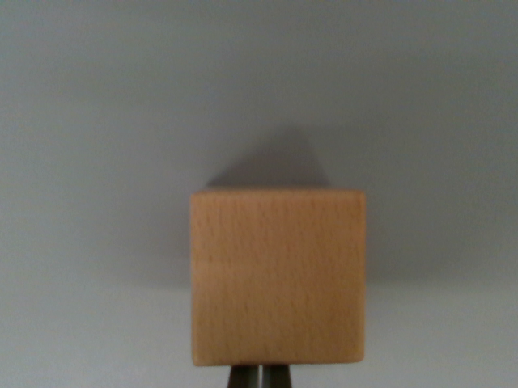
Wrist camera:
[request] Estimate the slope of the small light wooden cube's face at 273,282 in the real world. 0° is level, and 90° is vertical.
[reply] 3°.
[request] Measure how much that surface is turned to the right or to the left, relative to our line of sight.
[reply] Right by 2°.
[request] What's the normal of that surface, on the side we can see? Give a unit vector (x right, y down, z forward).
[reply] x=0.00, y=0.05, z=-1.00
